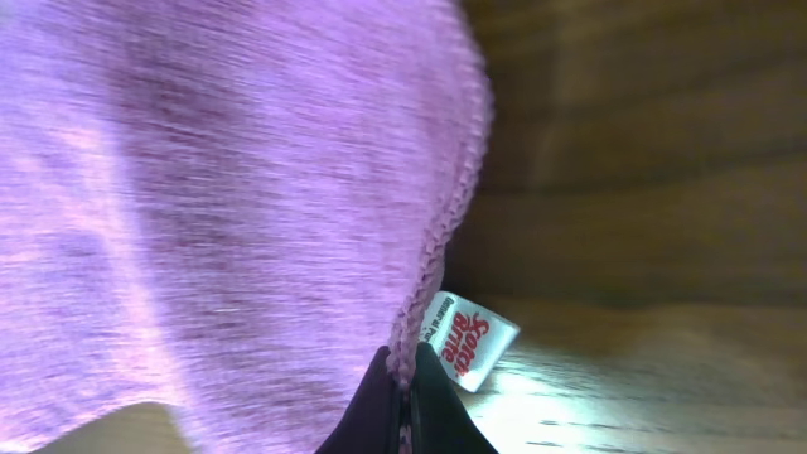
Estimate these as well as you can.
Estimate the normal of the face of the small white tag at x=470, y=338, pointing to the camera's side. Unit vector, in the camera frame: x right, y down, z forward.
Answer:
(-0.42, 0.12, -0.90)
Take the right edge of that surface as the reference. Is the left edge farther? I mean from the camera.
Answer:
Yes
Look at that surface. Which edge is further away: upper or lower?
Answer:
The lower edge
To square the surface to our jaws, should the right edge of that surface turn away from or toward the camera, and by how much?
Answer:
Turn it away from the camera by 25 degrees
